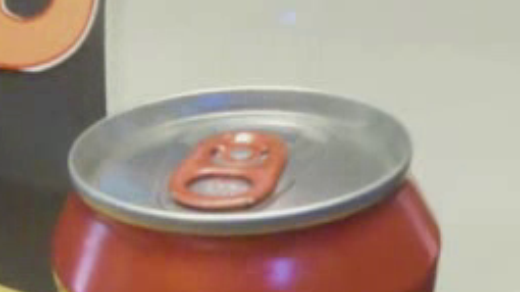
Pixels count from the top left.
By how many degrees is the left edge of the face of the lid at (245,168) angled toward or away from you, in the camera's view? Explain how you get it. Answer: Normal (right, down, forward): [-0.05, -0.87, -0.48]
Result: 7 degrees away.
